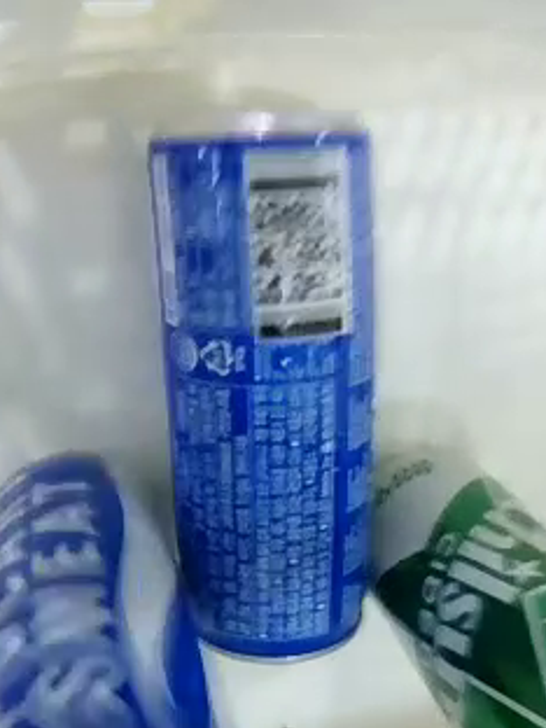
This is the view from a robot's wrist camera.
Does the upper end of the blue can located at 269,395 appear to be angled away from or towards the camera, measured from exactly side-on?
Towards.

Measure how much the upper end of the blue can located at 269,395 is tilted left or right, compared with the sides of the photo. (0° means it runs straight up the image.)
Left by 2°.

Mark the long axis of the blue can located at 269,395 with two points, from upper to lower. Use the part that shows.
253,132 and 273,656

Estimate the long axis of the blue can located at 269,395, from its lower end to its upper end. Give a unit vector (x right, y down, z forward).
[-0.03, -0.96, -0.27]

